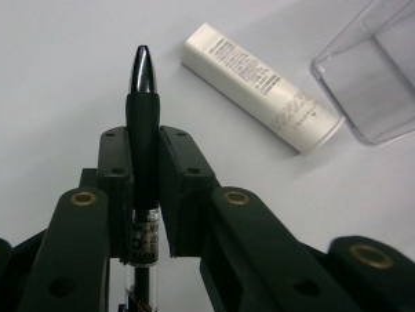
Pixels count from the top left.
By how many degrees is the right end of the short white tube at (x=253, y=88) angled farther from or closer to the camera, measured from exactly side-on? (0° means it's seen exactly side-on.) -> 6° closer
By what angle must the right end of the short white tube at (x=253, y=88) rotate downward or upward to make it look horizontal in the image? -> Turn it 37° up
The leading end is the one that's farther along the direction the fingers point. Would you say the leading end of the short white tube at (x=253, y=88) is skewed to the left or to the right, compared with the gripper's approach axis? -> Left
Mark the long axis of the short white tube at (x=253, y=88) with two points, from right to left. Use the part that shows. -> (x=325, y=141) and (x=187, y=39)
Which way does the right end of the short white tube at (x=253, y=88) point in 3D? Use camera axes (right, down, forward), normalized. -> (0.75, 0.66, -0.07)
